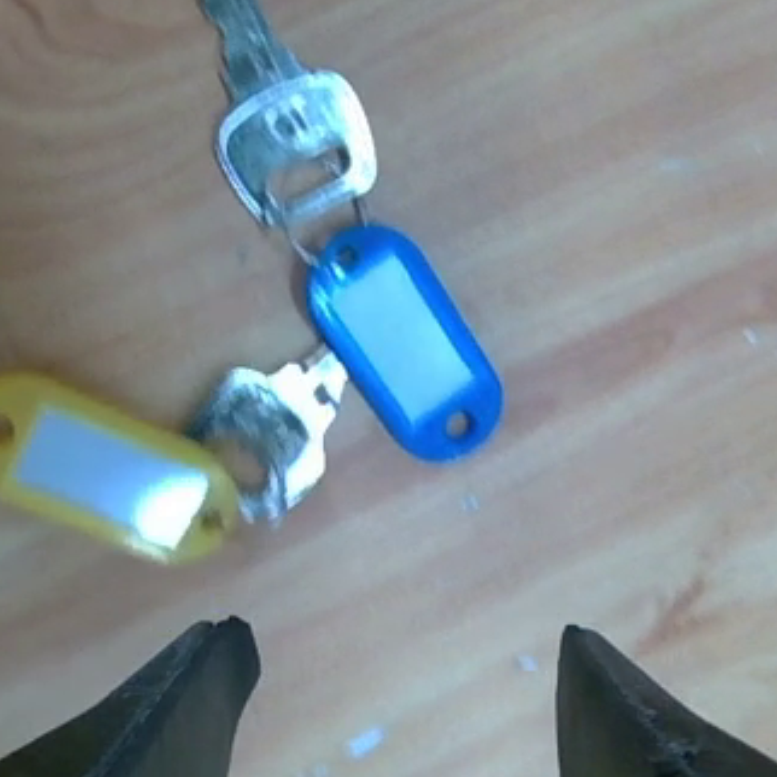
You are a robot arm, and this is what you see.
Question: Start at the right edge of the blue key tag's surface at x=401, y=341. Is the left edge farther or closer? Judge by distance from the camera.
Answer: closer

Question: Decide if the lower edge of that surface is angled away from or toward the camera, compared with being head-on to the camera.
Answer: away from the camera

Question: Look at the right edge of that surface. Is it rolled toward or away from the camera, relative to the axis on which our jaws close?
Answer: away from the camera

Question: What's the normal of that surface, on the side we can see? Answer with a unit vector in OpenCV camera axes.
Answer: [0.27, 0.28, -0.92]

